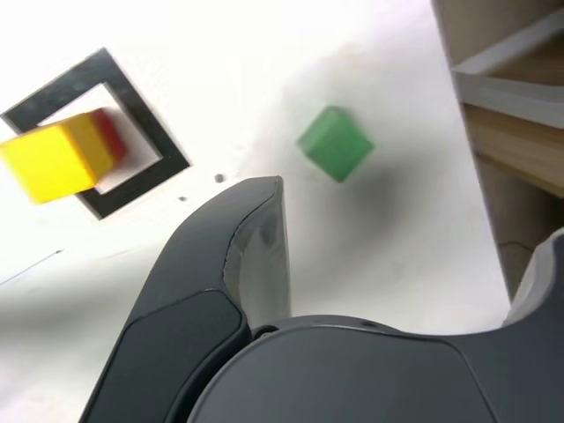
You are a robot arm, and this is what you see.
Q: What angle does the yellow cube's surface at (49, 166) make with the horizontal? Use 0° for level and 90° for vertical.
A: 1 degree.
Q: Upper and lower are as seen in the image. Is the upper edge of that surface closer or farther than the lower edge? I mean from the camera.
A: Closer.
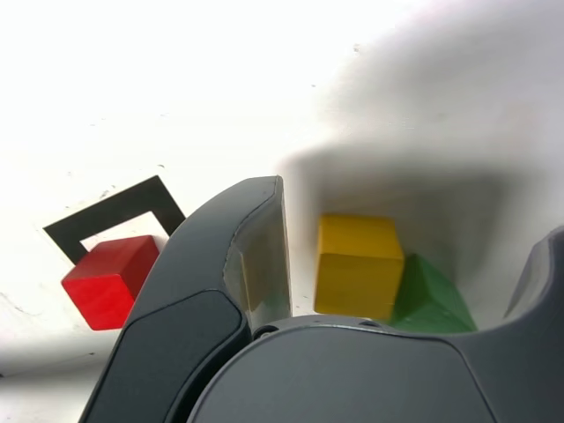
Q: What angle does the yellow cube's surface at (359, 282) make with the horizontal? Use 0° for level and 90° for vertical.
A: 7 degrees.
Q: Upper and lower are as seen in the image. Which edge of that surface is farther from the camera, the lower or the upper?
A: The lower edge.
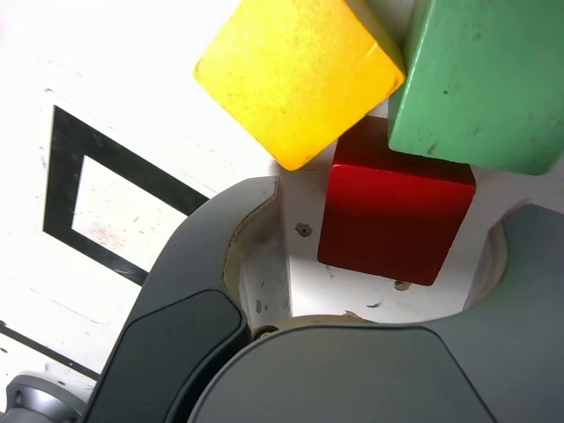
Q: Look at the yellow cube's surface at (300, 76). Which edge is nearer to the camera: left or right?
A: The right edge.
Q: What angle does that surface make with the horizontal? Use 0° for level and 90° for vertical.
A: 2 degrees.
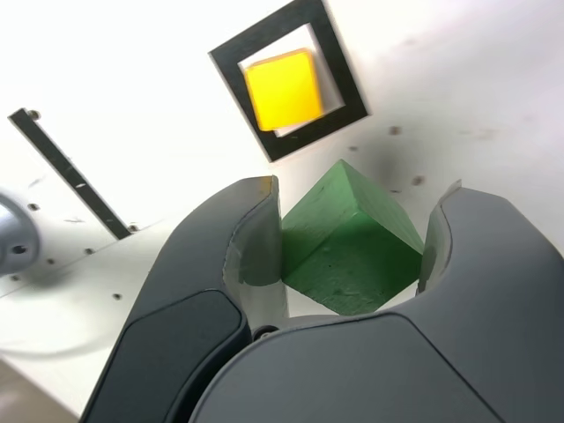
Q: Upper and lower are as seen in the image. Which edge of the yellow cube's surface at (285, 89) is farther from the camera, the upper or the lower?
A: The lower edge.
